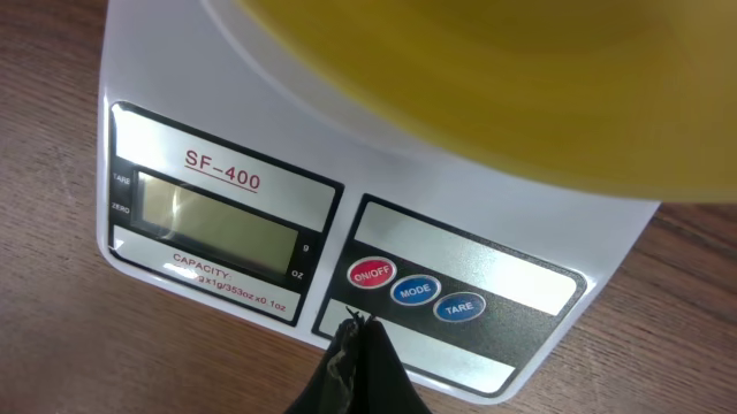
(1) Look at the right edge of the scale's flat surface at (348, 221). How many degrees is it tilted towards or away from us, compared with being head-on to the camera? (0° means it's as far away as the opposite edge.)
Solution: 12° towards us
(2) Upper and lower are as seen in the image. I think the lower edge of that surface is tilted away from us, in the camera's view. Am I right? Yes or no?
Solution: yes
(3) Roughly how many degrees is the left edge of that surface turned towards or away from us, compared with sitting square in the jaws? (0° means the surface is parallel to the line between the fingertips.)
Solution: 8° away from us
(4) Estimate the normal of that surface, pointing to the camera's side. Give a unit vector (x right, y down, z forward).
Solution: x=-0.14, y=0.40, z=-0.91
